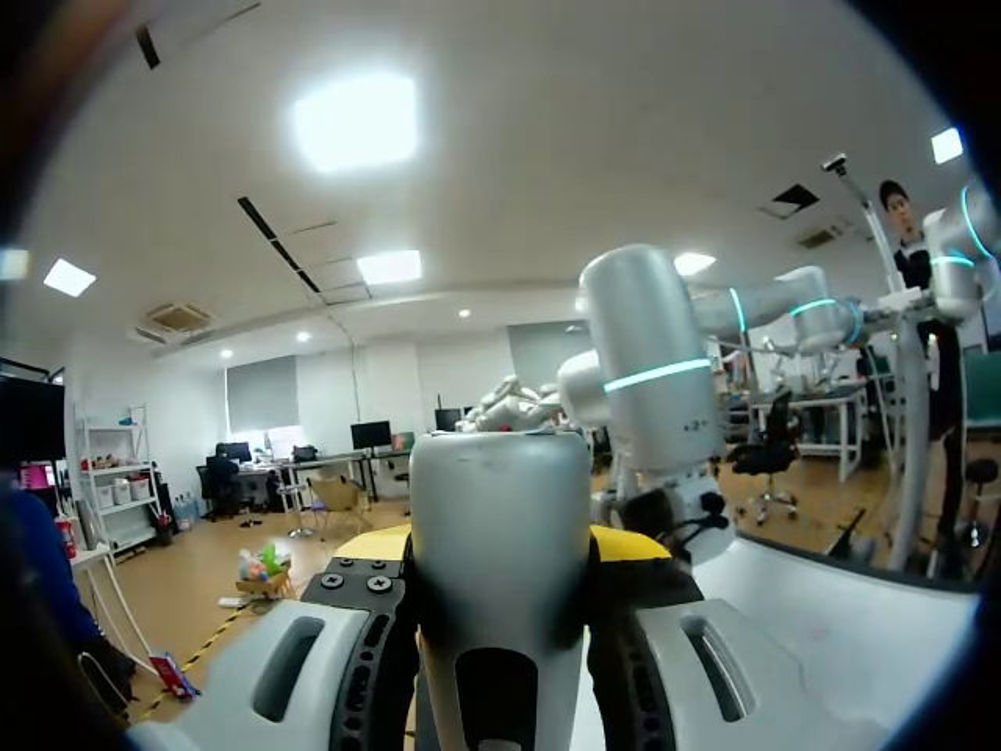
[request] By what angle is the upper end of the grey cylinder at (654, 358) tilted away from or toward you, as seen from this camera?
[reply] 6 deg away
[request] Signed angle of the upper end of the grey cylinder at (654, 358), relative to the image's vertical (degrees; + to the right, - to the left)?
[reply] -14
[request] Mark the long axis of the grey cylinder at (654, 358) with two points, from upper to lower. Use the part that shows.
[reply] (620, 248) and (677, 472)
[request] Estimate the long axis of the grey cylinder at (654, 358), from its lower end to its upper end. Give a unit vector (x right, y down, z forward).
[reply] [-0.20, -0.97, 0.14]
